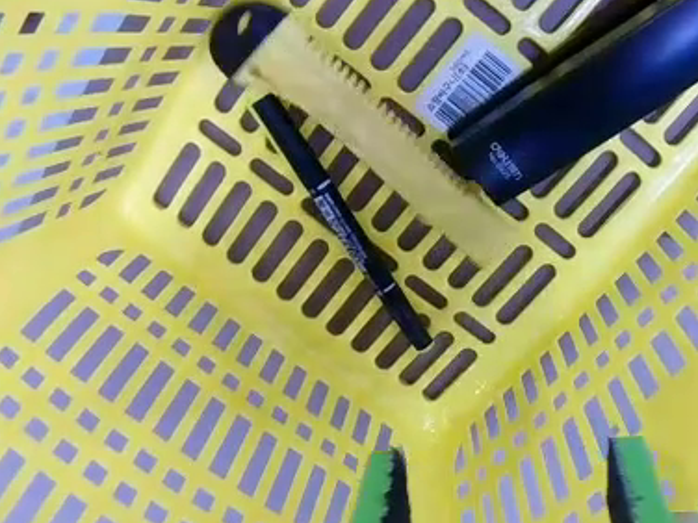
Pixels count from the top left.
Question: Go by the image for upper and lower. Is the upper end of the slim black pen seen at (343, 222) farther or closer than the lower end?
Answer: Closer.

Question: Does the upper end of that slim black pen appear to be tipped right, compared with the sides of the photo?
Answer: Nope.

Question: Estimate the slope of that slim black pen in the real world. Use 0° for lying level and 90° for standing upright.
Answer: 0°.

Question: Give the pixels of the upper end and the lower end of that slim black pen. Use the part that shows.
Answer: (263, 97) and (425, 347)

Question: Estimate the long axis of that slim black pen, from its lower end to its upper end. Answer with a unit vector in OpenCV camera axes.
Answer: [-0.54, -0.81, -0.24]

